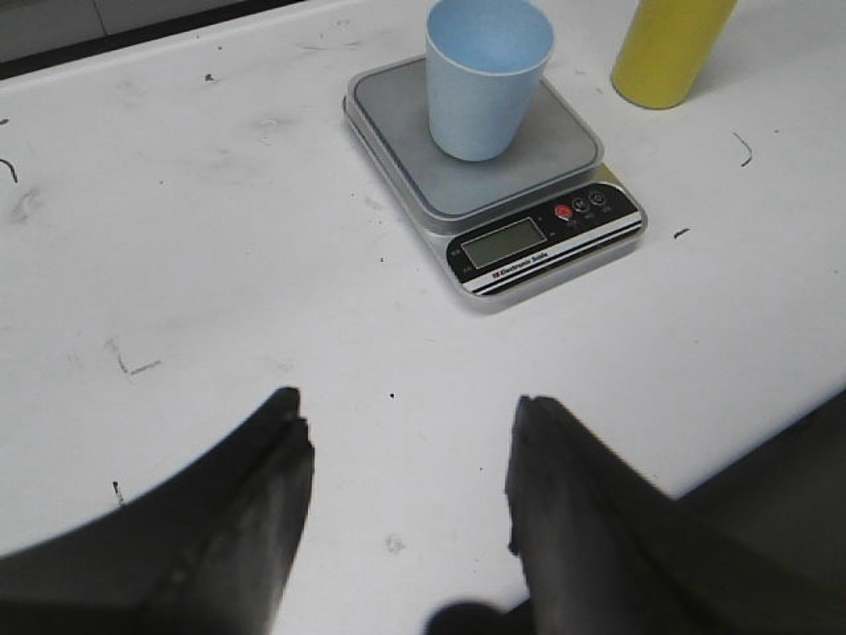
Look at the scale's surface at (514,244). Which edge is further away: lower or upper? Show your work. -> Normal (right, down, forward): [0.14, -0.40, -0.90]
Result: upper
